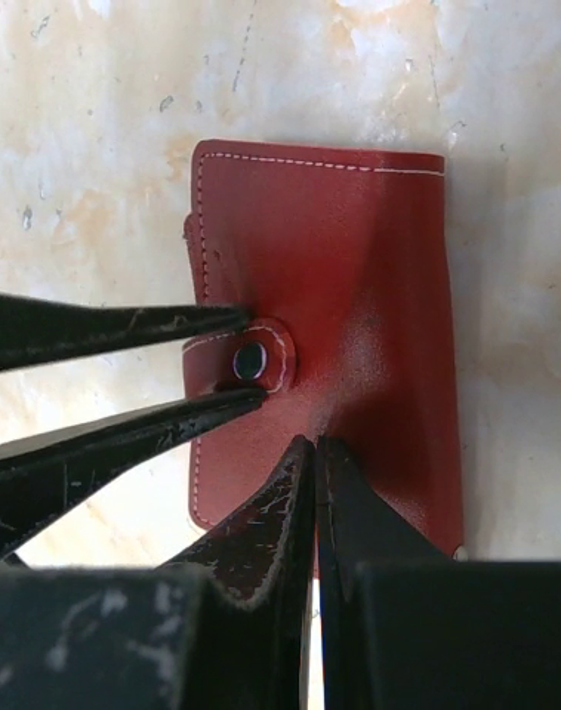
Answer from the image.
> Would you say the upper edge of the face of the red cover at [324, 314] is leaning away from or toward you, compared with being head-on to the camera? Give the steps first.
Normal (right, down, forward): (-0.63, 0.21, -0.75)
Result: Toward.
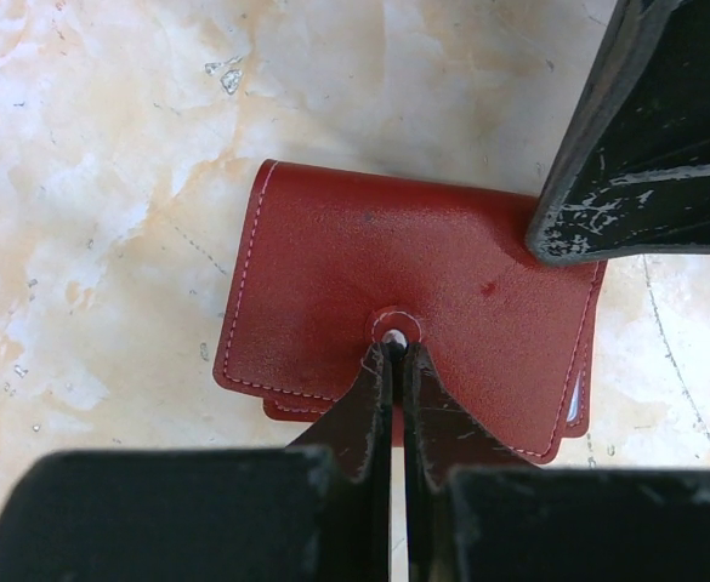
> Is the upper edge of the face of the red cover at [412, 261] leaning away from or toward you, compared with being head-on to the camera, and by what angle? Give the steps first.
Normal (right, down, forward): (-0.07, 0.08, -0.99)
Result: 2 deg toward.
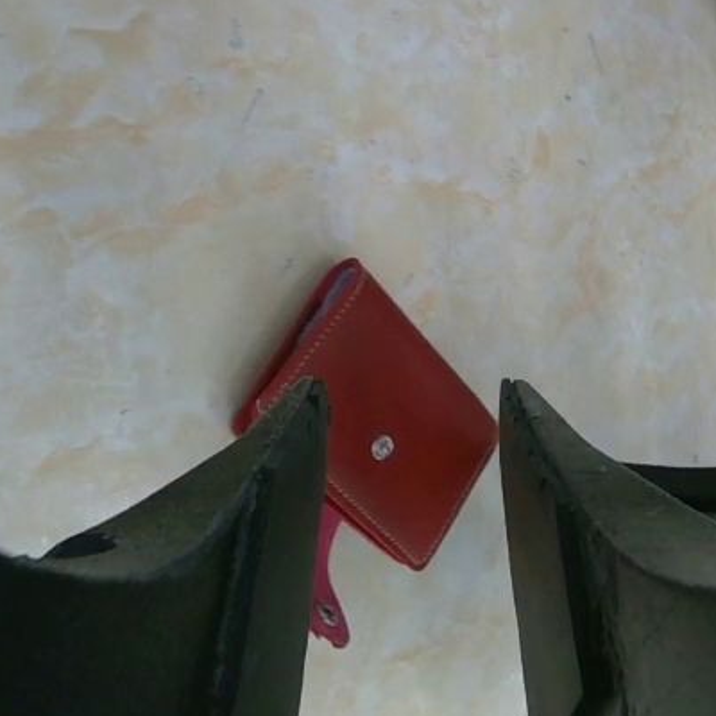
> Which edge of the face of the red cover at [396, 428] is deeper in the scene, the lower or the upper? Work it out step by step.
Normal (right, down, forward): (0.62, 0.08, -0.78)
Result: Lower.
